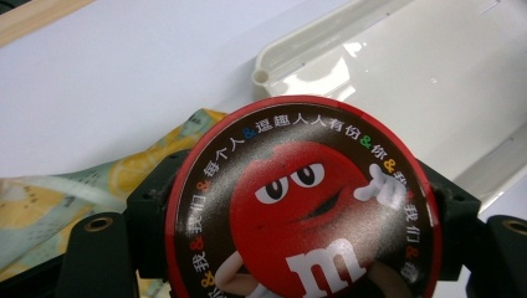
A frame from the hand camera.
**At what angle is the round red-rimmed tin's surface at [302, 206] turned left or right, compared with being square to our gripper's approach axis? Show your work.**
Normal (right, down, forward): (0.03, -0.17, -0.99)
Fingers: (0.00, -0.30, 0.95)
Result: right by 2 degrees

